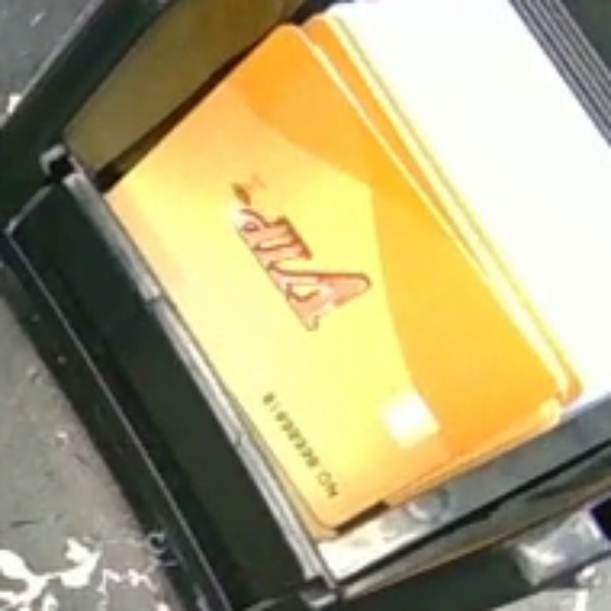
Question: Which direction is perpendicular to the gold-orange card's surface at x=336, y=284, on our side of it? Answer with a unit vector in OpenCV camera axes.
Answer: (-0.24, -0.02, -0.97)

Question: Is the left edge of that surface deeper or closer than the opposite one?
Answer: Deeper.

